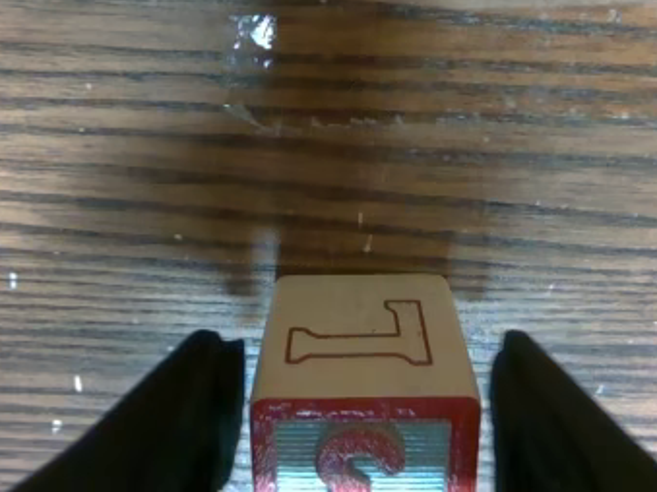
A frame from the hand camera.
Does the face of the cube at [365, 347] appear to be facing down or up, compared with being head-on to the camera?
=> up
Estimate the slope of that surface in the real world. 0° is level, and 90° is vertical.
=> 89 degrees
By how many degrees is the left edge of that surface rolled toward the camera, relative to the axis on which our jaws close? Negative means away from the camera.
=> -1
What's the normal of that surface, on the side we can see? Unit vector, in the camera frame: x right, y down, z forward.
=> x=-0.01, y=-0.89, z=-0.46
